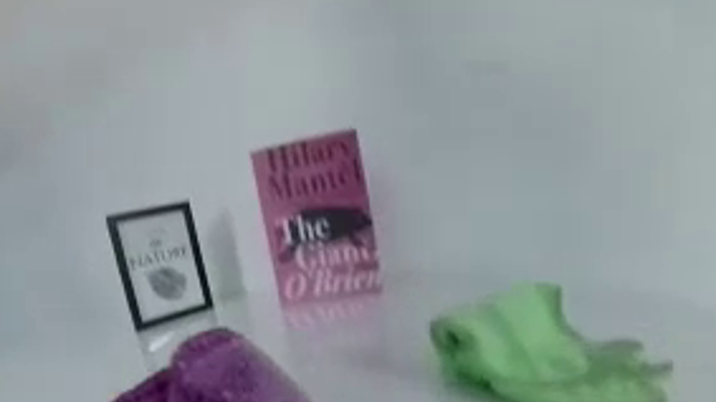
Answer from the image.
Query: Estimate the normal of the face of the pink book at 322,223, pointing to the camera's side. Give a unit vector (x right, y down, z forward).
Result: (0.03, -0.04, -1.00)
